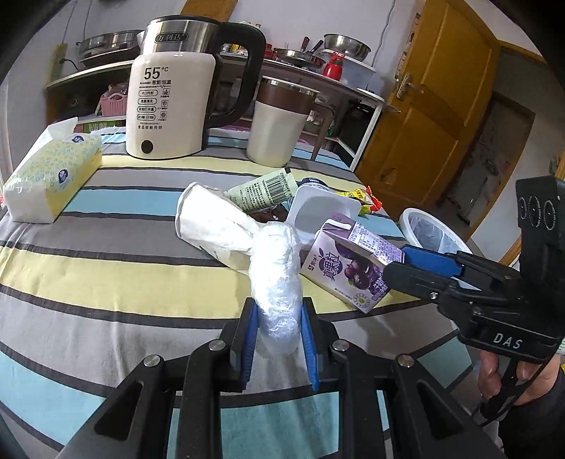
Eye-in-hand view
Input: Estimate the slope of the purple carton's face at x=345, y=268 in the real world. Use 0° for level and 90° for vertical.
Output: 85°
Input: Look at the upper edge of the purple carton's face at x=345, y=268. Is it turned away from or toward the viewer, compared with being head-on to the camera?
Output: toward the viewer
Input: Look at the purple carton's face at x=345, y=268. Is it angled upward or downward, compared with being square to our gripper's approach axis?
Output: downward
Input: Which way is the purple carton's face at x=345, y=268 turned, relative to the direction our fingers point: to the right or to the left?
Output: to the left
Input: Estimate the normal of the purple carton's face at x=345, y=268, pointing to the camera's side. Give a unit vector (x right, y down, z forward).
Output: [-0.49, 0.35, -0.79]
